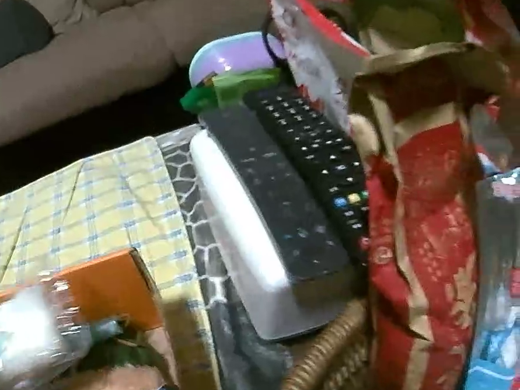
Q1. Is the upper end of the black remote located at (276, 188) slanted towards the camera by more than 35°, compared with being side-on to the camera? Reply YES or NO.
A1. NO

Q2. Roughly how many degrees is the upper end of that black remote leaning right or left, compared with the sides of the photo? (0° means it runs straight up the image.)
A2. Left by 32°

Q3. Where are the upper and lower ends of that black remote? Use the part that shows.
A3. (214, 103) and (326, 280)

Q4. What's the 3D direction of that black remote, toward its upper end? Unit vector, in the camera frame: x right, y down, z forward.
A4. (-0.38, -0.64, 0.66)

